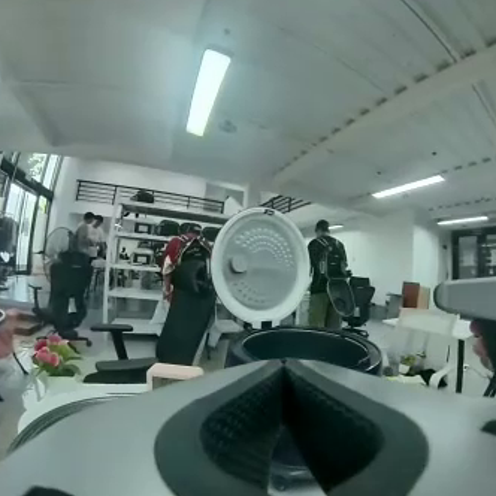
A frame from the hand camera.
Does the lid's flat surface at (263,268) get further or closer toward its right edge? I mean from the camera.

further

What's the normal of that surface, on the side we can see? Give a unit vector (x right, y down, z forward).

[0.48, -0.08, -0.87]

